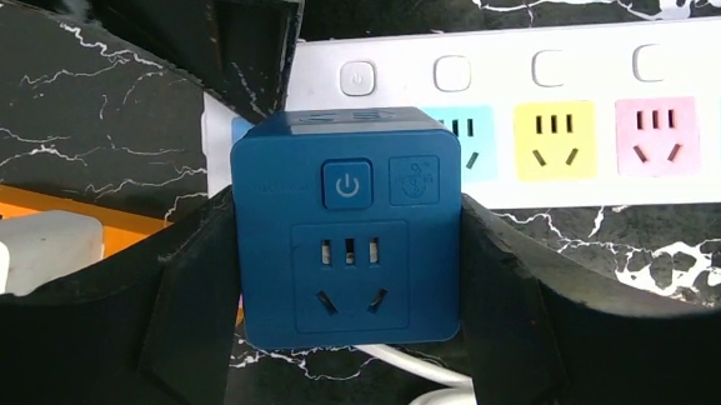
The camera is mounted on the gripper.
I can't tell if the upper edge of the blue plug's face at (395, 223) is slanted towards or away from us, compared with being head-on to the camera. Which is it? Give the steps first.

Normal (right, down, forward): [0.03, 0.26, -0.97]
Result: towards

